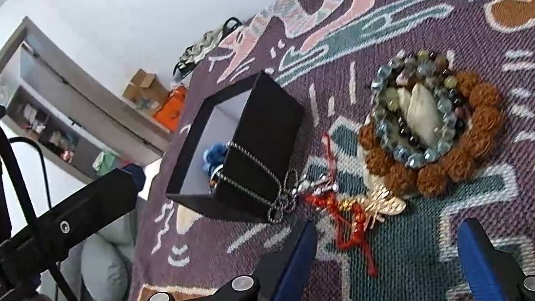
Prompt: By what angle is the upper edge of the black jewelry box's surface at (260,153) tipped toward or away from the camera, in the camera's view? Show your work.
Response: Normal (right, down, forward): x=0.65, y=-0.12, z=-0.75
Result: away from the camera by 8°

